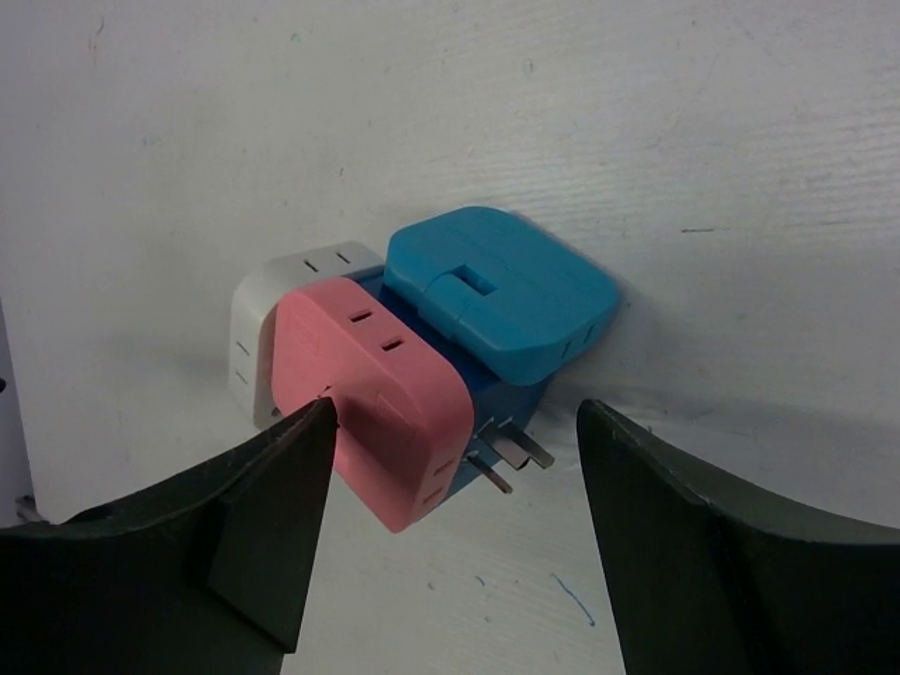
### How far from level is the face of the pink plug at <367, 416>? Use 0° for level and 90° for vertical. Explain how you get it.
Normal (right, down, forward): [-0.66, 0.28, -0.69]
Up: [-0.61, 0.14, -0.78]
Result: 10°

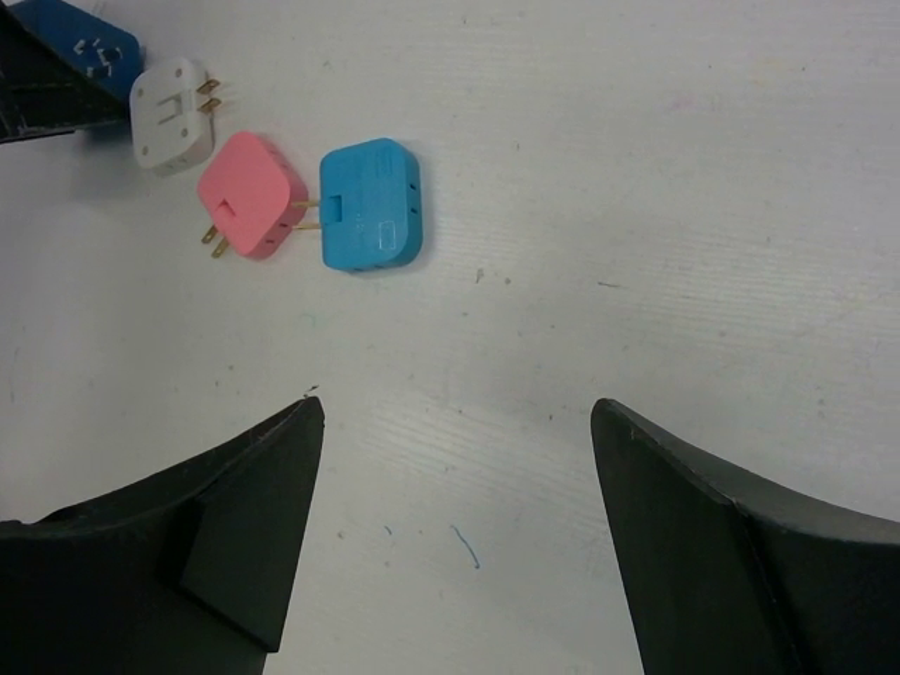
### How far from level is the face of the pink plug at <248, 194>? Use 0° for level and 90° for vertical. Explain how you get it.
Normal (right, down, forward): [-0.42, -0.03, -0.91]
Up: [-0.42, -0.04, -0.91]
Result: 1°

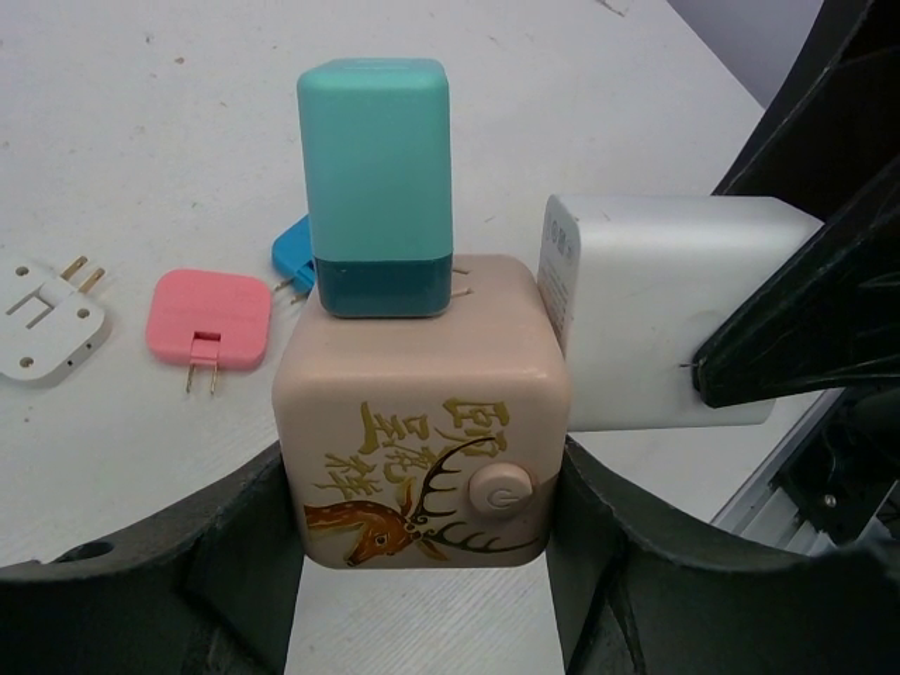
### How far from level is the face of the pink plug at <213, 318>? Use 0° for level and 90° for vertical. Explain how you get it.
Normal (right, down, forward): [0.29, -0.36, -0.89]
Up: [0.29, -0.38, -0.88]
Result: 2°

